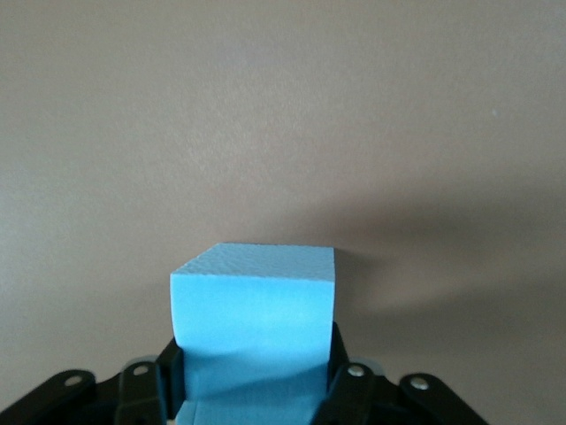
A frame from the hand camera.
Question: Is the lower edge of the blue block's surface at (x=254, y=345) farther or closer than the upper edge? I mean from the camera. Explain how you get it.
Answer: Normal (right, down, forward): x=-0.08, y=0.15, z=-0.99
Result: Farther

